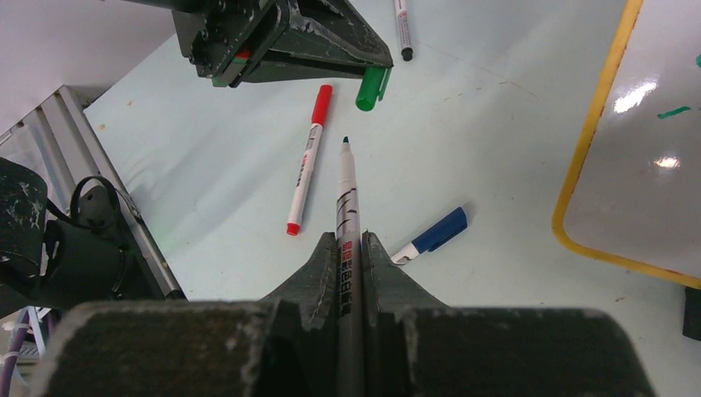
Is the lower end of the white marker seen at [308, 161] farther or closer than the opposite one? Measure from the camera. Closer
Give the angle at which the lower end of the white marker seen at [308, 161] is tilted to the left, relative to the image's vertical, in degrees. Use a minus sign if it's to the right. 14
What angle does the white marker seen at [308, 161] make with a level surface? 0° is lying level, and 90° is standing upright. 1°
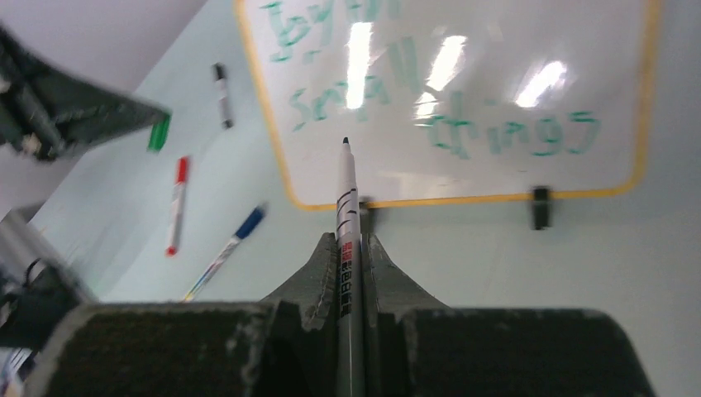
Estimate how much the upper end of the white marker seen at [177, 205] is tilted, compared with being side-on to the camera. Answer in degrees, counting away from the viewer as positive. 28
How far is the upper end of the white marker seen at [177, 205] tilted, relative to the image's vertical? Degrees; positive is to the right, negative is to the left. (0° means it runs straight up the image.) 7
